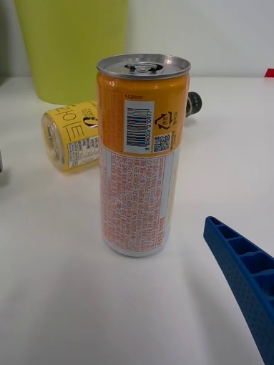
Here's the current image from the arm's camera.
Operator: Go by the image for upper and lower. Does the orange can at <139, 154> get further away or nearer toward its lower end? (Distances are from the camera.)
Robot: Further away
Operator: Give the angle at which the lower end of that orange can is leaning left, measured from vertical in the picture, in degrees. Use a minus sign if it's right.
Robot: 2
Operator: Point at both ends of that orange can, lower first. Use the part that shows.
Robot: <135, 256> and <143, 54>
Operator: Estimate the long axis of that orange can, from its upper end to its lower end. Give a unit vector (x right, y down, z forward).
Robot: x=-0.03, y=0.79, z=0.62
